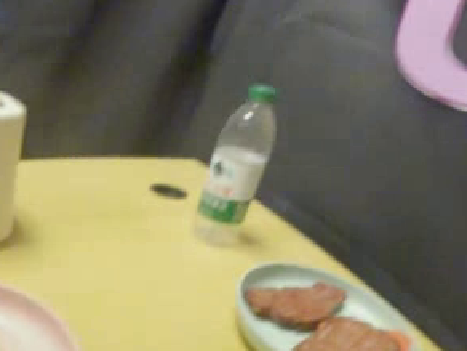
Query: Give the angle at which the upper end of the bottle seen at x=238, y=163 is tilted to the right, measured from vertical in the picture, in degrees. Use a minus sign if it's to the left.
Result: 20
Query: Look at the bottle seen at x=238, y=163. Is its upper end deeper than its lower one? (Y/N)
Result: N
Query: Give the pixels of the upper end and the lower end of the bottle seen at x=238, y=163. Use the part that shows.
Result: x=268, y=85 and x=210, y=242
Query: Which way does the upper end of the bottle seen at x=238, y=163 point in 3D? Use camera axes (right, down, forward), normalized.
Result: (0.29, -0.93, -0.21)
